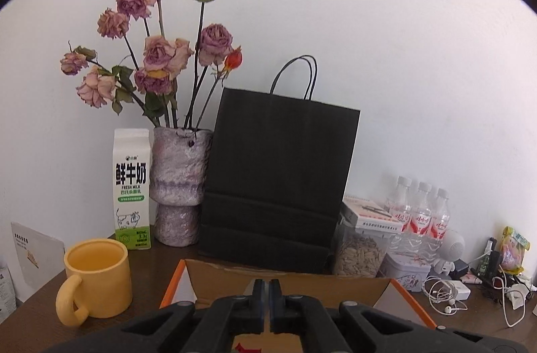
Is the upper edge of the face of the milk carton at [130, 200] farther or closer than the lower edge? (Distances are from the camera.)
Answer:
closer
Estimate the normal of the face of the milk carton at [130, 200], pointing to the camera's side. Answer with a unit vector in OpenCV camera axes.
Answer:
x=0.55, y=0.21, z=-0.81
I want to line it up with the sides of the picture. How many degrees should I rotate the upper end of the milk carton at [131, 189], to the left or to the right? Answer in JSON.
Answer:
{"turn": "right", "degrees": 2}
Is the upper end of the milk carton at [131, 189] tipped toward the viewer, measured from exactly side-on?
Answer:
yep
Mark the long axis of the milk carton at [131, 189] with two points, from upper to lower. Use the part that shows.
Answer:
[131, 128] and [135, 249]
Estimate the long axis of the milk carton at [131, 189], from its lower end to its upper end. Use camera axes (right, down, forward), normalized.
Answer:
x=0.11, y=-0.98, z=-0.15
